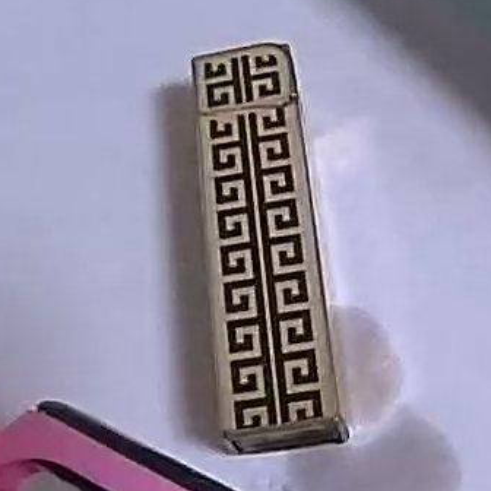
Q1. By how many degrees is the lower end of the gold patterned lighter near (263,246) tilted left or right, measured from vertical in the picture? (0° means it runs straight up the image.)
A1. 5 degrees right.

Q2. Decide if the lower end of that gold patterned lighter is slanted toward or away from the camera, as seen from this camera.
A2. Toward.

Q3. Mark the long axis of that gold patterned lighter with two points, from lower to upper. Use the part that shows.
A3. (282,450) and (245,44)

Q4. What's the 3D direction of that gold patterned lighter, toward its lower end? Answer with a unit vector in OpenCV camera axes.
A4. (0.07, 0.89, -0.45)

